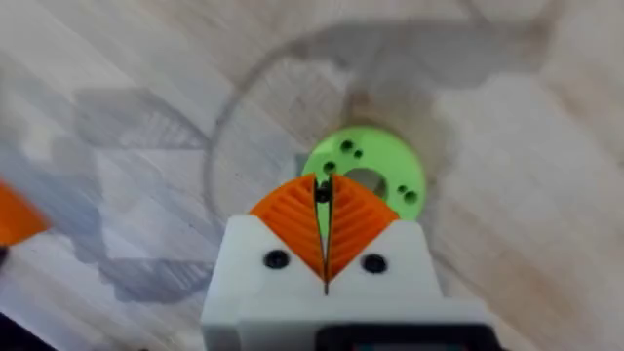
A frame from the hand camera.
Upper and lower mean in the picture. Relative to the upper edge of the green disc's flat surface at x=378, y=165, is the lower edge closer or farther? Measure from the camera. farther
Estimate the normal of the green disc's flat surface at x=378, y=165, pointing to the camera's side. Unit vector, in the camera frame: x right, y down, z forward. x=-0.07, y=0.30, z=-0.95
